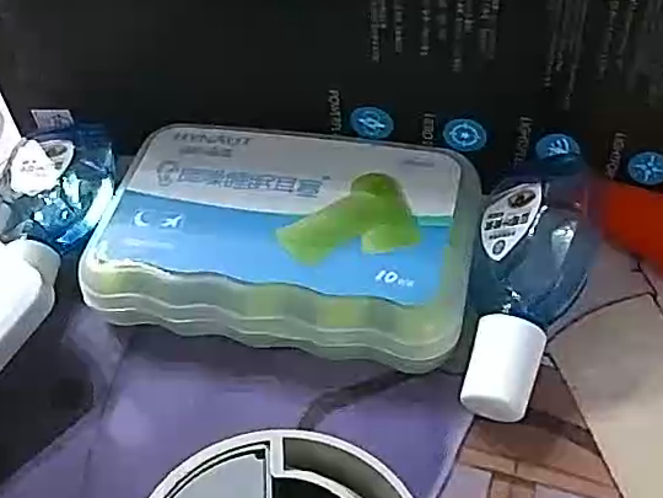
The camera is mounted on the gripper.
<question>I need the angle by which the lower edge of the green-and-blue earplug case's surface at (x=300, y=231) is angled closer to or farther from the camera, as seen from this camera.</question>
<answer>closer to the camera by 42 degrees</answer>
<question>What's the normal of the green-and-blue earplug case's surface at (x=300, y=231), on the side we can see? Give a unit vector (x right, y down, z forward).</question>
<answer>(-0.07, -0.65, -0.76)</answer>
